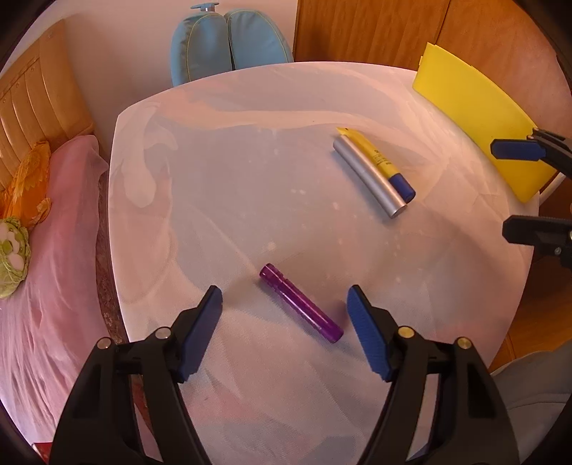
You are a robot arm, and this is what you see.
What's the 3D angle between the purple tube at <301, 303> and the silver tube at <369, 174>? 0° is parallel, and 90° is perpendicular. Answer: 21 degrees
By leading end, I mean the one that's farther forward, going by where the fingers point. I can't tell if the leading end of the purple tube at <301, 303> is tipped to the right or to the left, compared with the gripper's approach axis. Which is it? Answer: left
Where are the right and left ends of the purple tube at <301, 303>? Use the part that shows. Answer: <339, 339> and <263, 266>
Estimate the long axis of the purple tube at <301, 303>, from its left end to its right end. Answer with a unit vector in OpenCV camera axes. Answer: [0.71, 0.64, -0.30]
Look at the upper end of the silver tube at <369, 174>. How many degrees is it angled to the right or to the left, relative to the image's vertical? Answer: 39 degrees left
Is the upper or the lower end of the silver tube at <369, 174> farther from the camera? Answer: upper
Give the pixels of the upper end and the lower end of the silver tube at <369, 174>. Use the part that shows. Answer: <337, 137> and <399, 214>
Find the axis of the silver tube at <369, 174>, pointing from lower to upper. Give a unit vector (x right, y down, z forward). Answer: [-0.42, -0.82, 0.40]
